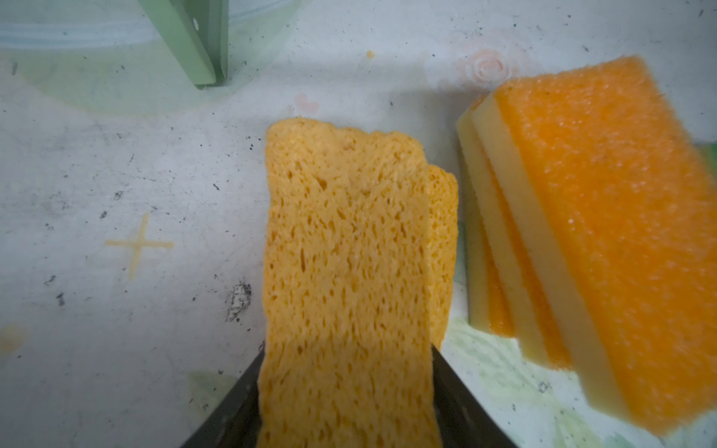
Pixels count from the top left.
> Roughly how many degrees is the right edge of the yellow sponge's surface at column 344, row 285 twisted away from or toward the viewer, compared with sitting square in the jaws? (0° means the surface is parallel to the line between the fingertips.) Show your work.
Normal (right, down, forward): (0.07, -0.26, -0.96)
Line between the fingertips: (1.00, 0.00, 0.05)
Result: Away by 2 degrees.
